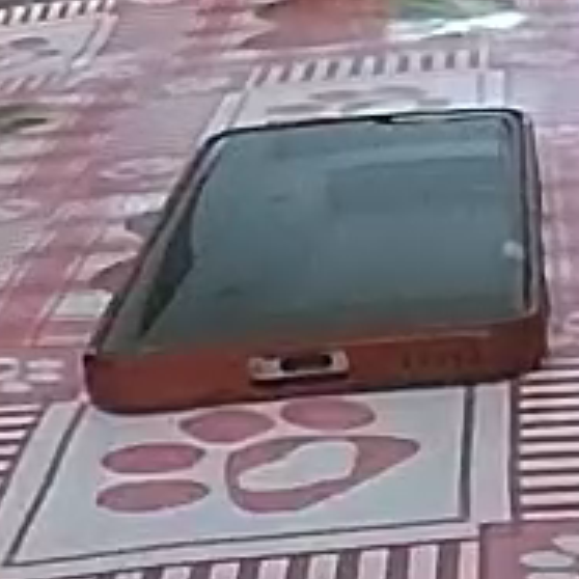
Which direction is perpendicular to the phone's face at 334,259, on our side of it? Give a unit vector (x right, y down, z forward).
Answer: (-0.11, -0.94, -0.32)
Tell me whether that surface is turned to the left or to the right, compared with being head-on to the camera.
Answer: To the left
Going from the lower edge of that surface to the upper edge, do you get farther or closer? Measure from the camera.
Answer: Farther
